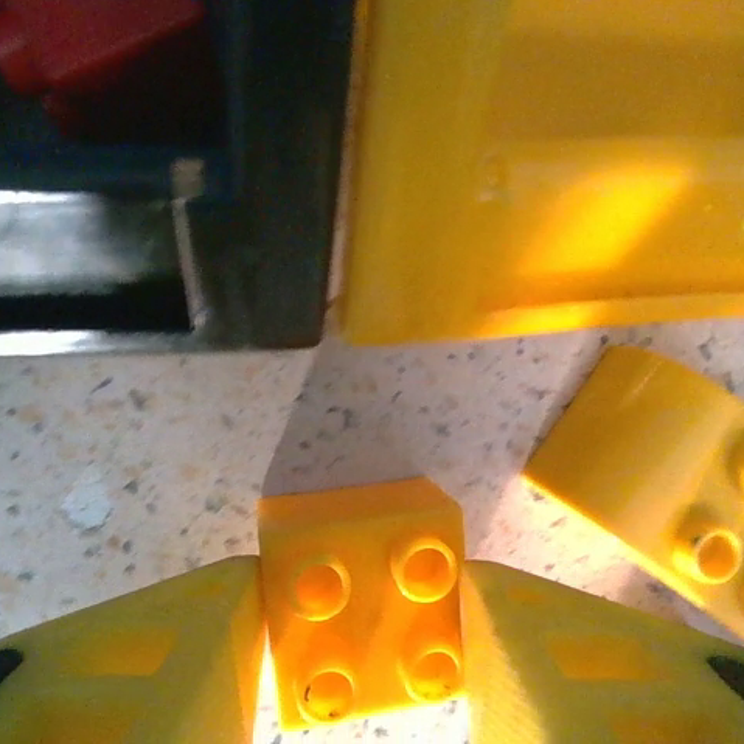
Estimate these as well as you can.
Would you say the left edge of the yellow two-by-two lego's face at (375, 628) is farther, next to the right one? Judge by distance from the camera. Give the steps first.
Normal (right, down, forward): [0.18, -0.05, -0.98]
Result: nope
